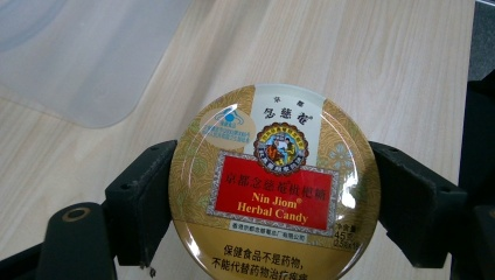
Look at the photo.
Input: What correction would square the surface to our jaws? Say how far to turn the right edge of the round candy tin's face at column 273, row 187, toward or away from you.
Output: turn it 1° away from me
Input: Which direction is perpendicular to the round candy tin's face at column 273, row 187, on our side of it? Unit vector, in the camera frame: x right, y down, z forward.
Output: [-0.02, -0.16, -0.99]
